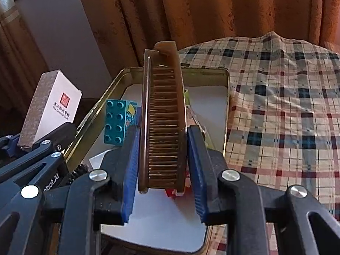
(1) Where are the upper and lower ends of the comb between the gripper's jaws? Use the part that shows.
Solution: (164, 41) and (162, 194)
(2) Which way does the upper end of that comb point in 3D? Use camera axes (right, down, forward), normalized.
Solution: [-0.01, -0.94, 0.34]
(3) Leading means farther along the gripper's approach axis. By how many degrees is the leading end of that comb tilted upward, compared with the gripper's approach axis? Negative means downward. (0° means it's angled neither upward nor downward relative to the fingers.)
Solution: 42
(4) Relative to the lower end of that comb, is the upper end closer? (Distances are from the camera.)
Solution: No
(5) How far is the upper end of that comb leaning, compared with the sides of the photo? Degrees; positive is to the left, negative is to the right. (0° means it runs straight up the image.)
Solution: 0
